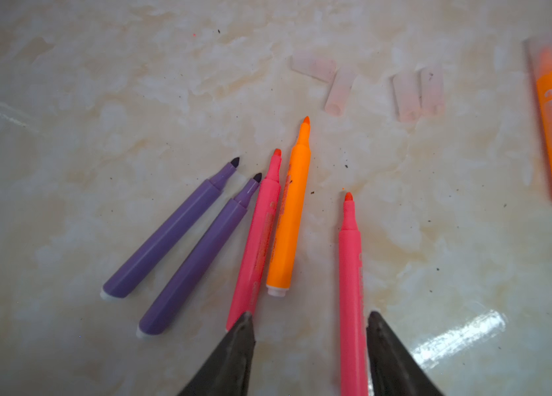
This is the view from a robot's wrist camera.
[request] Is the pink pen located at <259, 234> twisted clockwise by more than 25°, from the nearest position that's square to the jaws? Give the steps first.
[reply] Ends: upper <279, 149>; lower <237, 331>
Axis, lower to upper (right, down, forward): [0.22, -0.95, 0.24]
Fingers: [0.12, -0.45, 0.89]
Result: Nope.
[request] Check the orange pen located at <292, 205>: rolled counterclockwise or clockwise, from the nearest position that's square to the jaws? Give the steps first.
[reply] Ends: upper <308, 116>; lower <275, 296>
Axis, lower to upper (right, down, forward): [0.20, -0.95, 0.25]
Fingers: [0.12, -0.45, 0.89]
Result: Clockwise.
